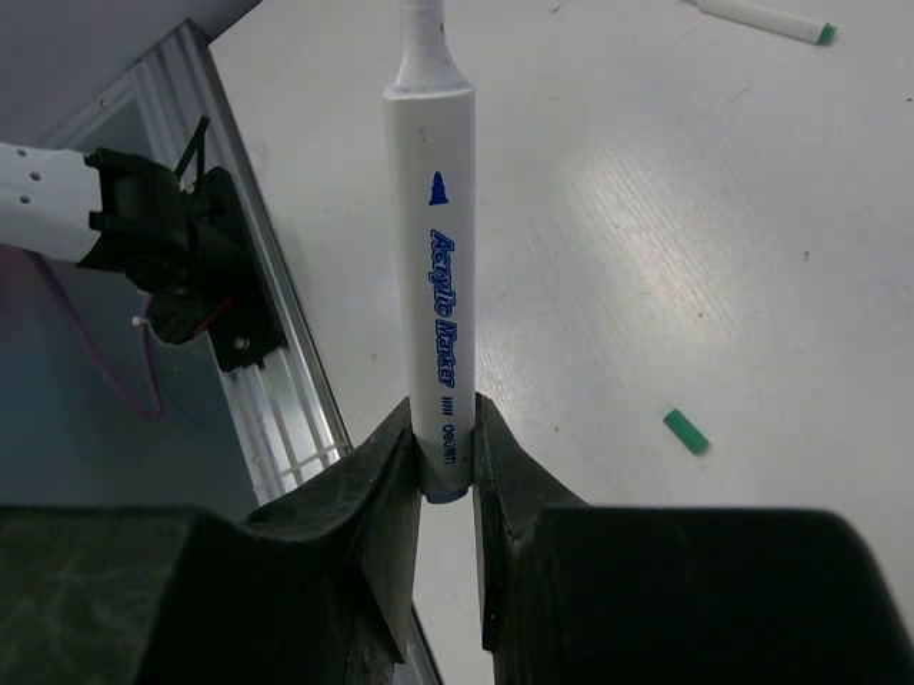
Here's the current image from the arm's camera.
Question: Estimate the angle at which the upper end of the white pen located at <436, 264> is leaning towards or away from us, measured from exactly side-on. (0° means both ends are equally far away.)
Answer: 36° towards us.

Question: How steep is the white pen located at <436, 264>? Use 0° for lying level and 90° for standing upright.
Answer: 44°.

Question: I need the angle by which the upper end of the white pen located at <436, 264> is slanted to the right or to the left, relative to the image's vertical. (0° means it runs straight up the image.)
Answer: 3° to the left.

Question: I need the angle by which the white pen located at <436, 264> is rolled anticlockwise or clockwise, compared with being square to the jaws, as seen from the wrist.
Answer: 0°.

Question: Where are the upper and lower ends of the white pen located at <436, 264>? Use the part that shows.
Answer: <423, 0> and <449, 502>

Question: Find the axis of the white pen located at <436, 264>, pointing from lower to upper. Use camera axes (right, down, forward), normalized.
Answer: x=-0.02, y=-0.79, z=-0.61

